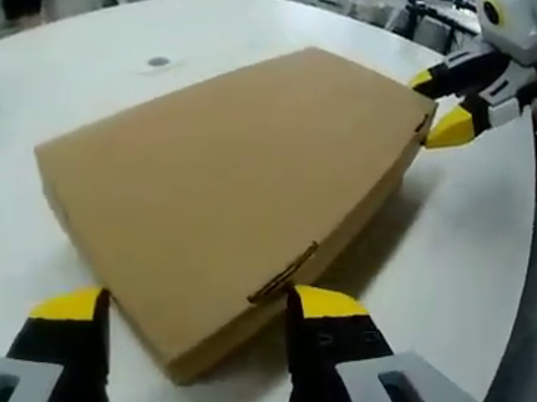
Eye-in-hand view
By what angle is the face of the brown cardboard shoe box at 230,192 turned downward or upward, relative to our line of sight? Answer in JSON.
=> {"direction": "up", "degrees": 44}
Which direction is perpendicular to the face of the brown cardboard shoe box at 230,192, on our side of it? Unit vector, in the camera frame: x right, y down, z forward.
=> (0.15, -0.67, -0.73)
